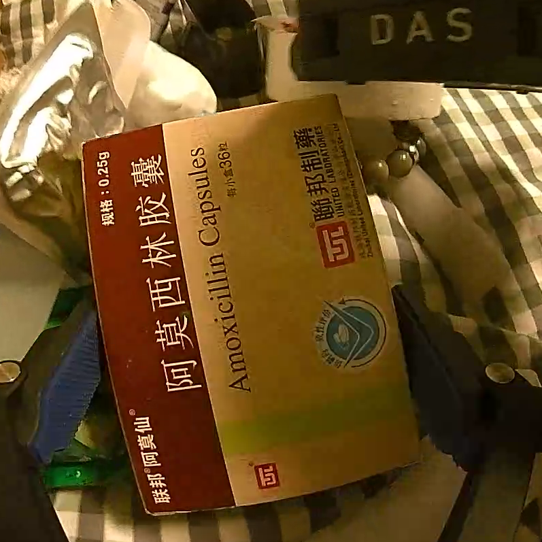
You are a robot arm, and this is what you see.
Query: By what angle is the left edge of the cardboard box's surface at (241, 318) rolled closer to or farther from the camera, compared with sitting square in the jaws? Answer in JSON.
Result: {"direction": "farther", "degrees": 1}
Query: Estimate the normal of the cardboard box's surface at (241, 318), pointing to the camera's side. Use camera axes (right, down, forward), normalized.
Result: [0.04, -0.08, -1.00]
